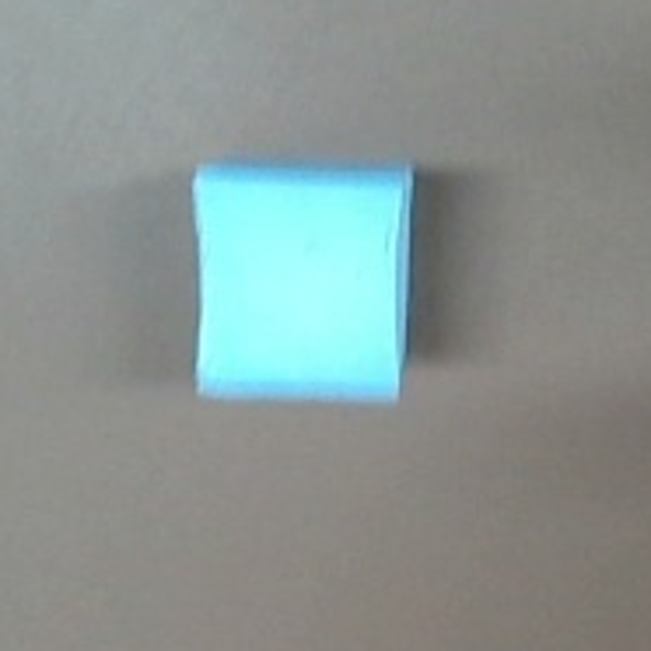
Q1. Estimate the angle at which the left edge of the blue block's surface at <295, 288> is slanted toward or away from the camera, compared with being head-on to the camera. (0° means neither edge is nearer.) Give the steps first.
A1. Normal (right, down, forward): [-0.05, 0.14, -0.99]
Result: Away by 4°

